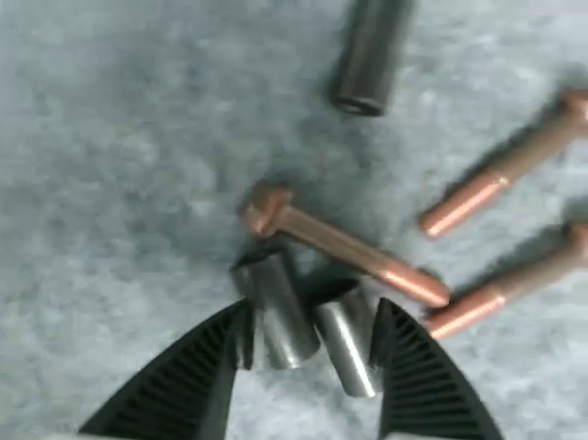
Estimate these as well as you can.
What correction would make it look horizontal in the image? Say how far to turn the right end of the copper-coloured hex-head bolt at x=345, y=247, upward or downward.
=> turn it upward by 27°
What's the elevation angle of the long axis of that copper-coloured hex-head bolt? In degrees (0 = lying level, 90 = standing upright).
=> 6°
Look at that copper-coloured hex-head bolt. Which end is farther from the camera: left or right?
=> the right end
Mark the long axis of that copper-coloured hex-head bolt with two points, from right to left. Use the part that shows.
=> x=449, y=300 and x=248, y=198
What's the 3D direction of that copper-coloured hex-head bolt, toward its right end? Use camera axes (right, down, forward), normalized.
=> x=0.85, y=0.44, z=0.29
